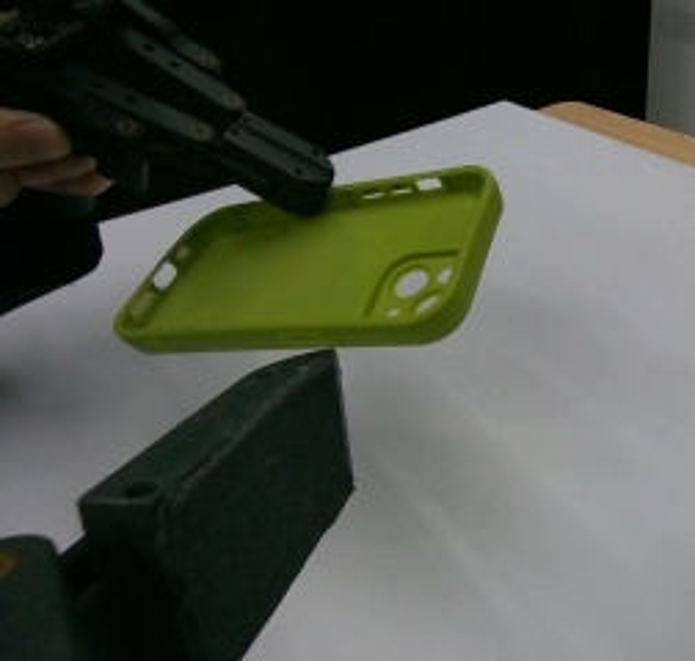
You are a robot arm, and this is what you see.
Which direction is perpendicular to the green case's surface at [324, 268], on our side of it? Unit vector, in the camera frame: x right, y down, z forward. x=-0.51, y=-0.60, z=-0.61
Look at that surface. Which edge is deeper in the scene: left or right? left
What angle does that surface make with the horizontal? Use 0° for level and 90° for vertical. 18 deg
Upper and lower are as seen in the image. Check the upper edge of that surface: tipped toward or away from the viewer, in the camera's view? away
